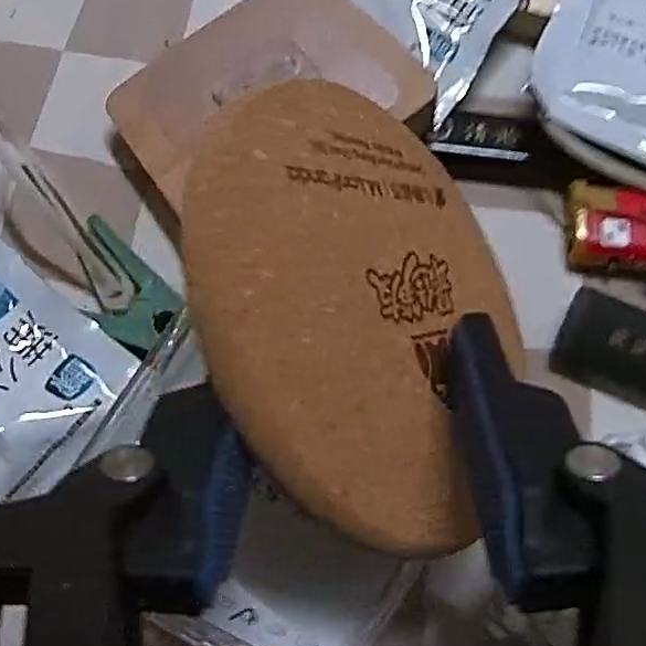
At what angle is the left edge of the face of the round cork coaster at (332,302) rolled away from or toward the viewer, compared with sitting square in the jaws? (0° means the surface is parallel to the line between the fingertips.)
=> Toward the viewer by 43°.
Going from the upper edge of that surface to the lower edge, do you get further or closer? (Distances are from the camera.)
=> Closer.
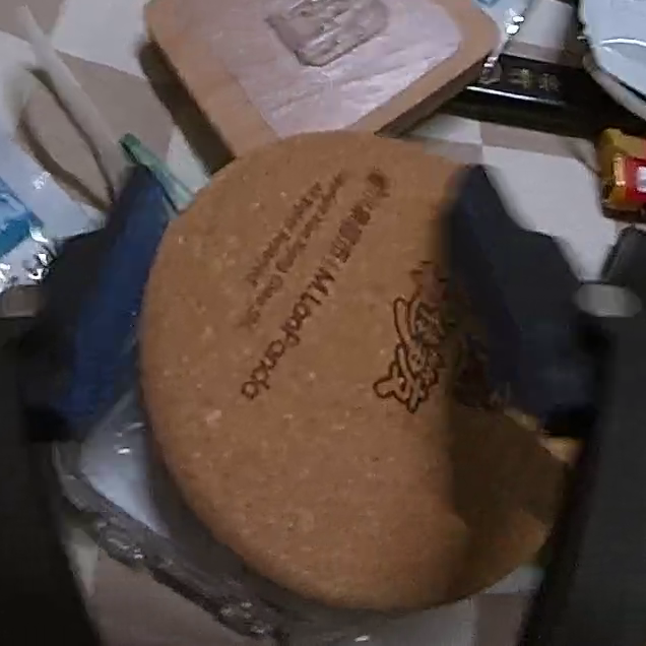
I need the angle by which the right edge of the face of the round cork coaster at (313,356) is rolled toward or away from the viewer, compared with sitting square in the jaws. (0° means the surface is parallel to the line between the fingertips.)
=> Away from the viewer by 2°.
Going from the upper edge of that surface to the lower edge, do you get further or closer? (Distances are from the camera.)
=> Closer.
